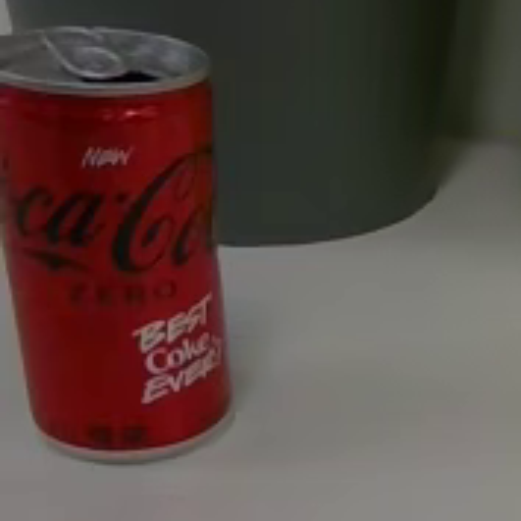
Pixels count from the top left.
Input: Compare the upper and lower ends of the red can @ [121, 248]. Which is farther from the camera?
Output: the lower end
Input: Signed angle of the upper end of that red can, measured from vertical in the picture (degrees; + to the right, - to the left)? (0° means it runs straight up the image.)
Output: -2
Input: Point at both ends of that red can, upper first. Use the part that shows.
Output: [115, 29] and [128, 458]
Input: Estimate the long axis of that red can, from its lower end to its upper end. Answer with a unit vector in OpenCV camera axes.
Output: x=0.05, y=-0.92, z=-0.39
